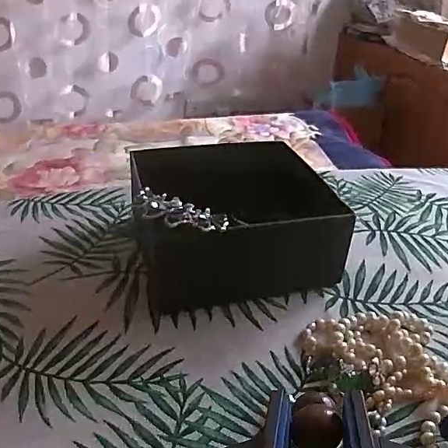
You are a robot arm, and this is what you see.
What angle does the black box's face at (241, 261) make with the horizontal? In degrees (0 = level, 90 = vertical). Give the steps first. Normal (right, down, forward): (0.28, 0.51, -0.81)
Up: (0.04, -0.86, -0.50)
Result: 89°.
